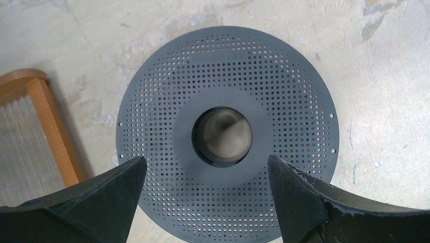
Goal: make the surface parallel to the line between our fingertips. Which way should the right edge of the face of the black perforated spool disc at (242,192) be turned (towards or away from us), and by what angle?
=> Turn it away from us by 7 degrees.
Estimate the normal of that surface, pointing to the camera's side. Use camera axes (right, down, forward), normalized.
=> (-0.13, -0.03, -0.99)
